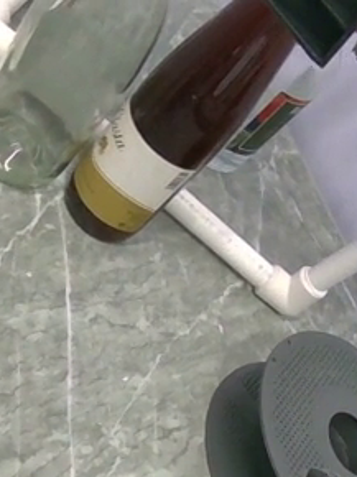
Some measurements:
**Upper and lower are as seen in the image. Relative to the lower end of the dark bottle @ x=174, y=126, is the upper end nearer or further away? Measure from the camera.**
Nearer.

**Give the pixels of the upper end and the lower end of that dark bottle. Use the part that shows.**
x=277, y=13 and x=81, y=227

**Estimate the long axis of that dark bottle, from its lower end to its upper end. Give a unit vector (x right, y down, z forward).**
[0.65, -0.59, -0.48]

